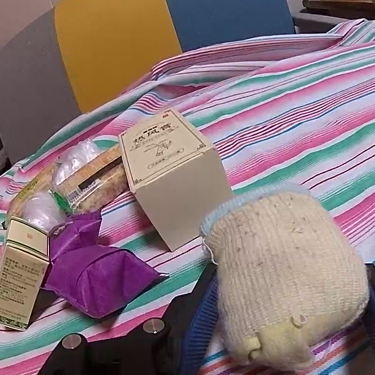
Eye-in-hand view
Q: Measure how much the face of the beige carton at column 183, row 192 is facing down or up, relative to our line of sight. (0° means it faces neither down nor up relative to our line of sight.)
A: 25 deg down
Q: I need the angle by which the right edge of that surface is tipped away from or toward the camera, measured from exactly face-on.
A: 19 deg away
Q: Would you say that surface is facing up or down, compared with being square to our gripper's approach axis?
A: down
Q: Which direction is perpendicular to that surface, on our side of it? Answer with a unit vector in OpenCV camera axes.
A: x=0.30, y=0.38, z=-0.87
